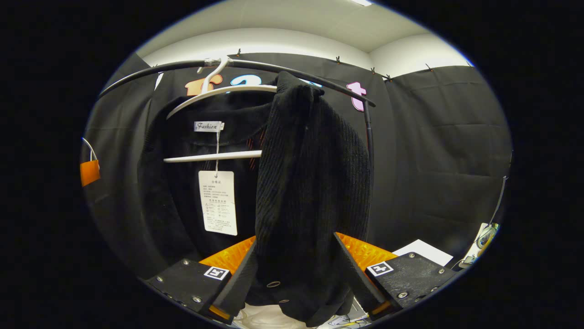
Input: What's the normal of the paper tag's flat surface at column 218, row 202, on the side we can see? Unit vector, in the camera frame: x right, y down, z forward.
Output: x=0.00, y=0.02, z=-1.00
